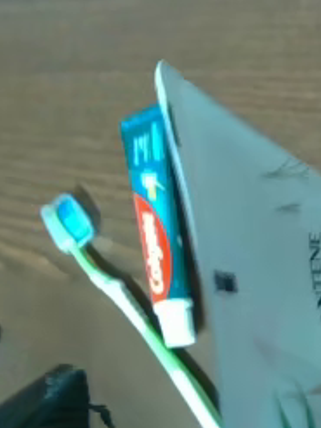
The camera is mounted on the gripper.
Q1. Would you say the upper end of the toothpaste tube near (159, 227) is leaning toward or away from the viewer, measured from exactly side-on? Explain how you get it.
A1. Ends: upper (138, 108); lower (180, 346)
Axis, lower to upper (right, down, forward): [-0.16, -0.92, 0.37]
Result: Away.

